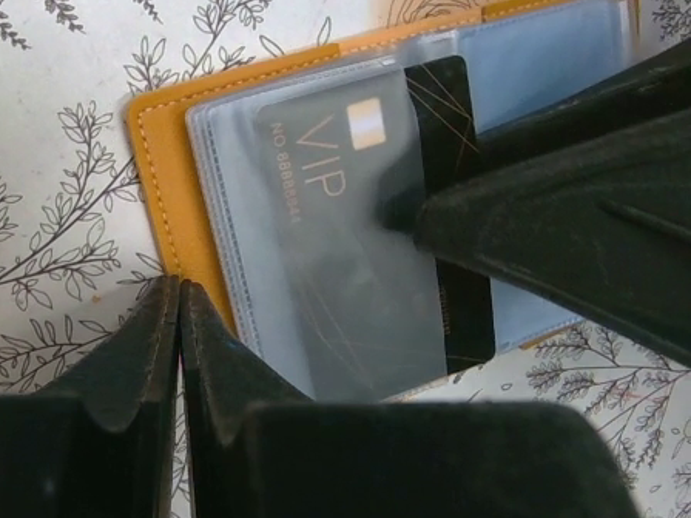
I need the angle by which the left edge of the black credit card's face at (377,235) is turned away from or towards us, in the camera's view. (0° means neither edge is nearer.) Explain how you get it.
Normal (right, down, forward): x=0.43, y=0.25, z=-0.87
Result: 29 deg towards us.

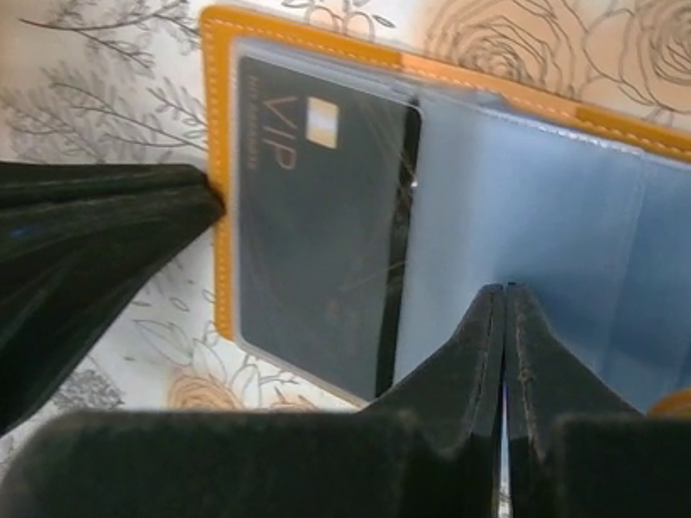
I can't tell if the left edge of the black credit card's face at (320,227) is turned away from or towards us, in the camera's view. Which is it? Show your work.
Normal (right, down, forward): x=-0.59, y=0.36, z=-0.72
Result: Away from us.

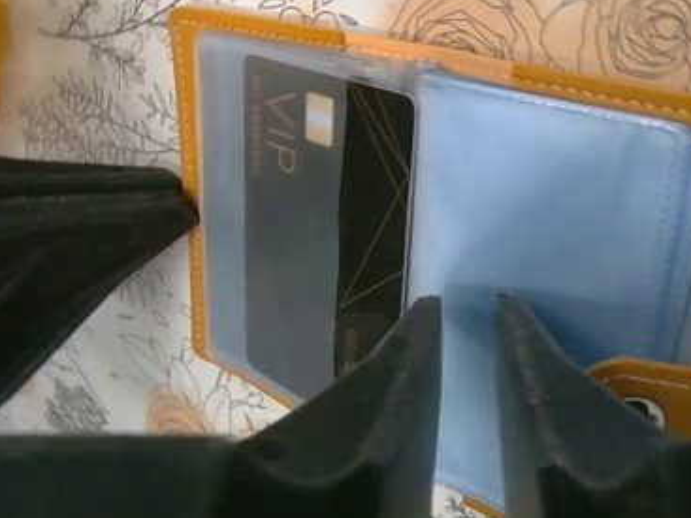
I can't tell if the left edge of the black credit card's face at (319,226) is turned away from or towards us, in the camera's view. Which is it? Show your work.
Normal (right, down, forward): x=-0.71, y=0.26, z=-0.66
Result: Away from us.

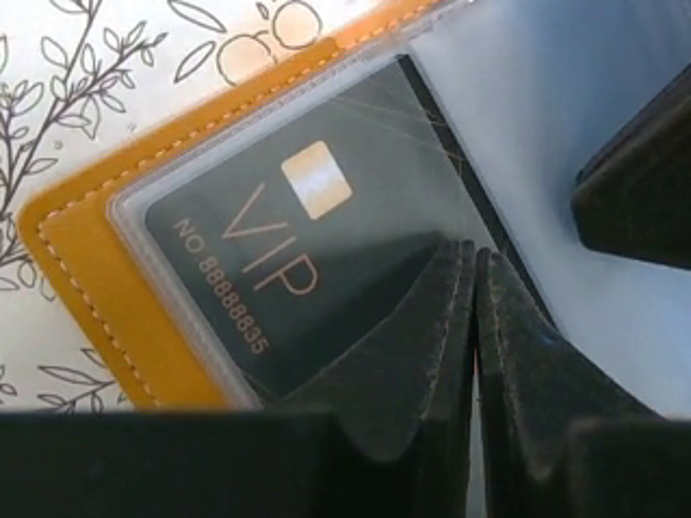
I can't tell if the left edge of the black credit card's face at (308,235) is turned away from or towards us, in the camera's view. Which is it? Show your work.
Normal (right, down, forward): x=0.20, y=0.19, z=-0.96
Result: Towards us.

